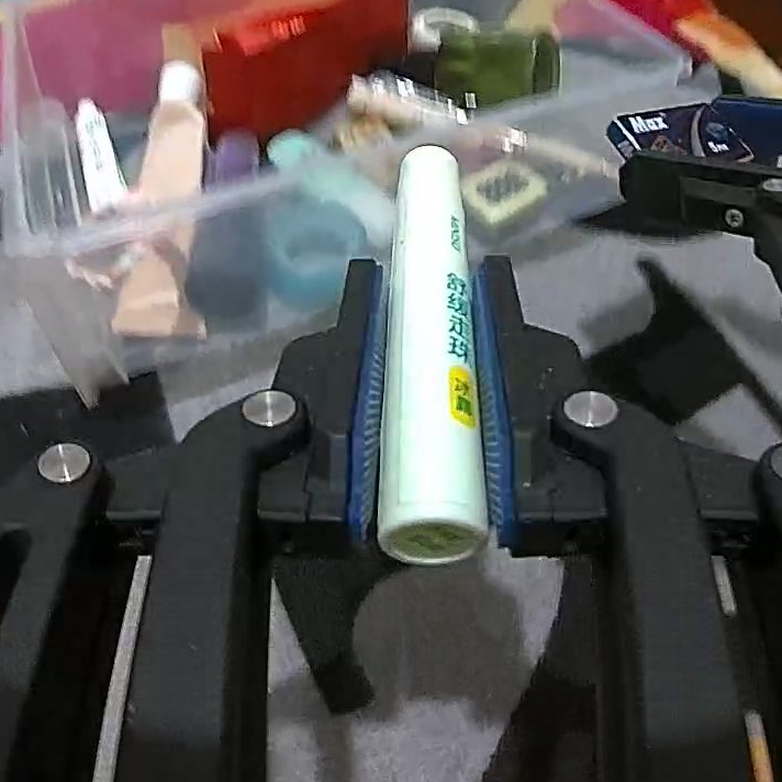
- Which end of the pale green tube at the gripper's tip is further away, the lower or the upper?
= upper
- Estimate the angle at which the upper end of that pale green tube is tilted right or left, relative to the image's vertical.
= 0°
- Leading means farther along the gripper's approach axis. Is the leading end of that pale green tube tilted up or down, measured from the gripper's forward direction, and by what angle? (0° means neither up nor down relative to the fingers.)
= 10° up
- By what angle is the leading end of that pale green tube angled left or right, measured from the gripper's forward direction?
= 0°
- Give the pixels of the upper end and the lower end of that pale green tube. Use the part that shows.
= column 432, row 145 and column 435, row 565
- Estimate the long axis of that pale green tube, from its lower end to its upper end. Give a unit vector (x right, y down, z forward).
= [0.04, -0.75, 0.66]
